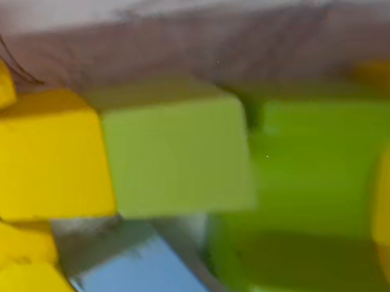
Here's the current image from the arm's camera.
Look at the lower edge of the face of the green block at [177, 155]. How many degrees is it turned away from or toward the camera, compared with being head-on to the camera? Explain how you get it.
Normal (right, down, forward): (0.29, 0.26, -0.92)
Result: 17° away from the camera
